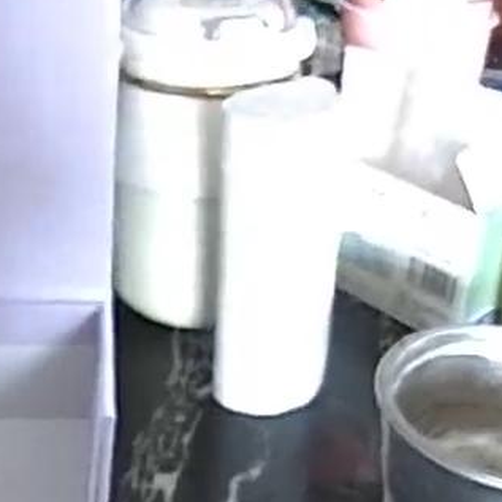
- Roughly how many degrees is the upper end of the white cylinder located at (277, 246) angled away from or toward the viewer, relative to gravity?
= 2° away from the viewer
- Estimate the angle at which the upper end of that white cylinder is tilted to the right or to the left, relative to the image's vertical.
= 3° to the right
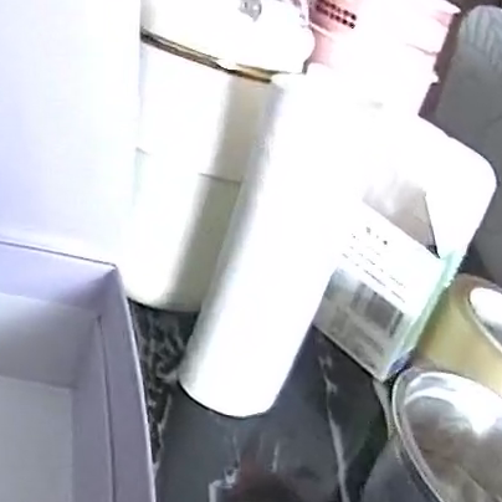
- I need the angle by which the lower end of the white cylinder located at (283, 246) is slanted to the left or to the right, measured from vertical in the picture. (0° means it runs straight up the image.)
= 19° to the left
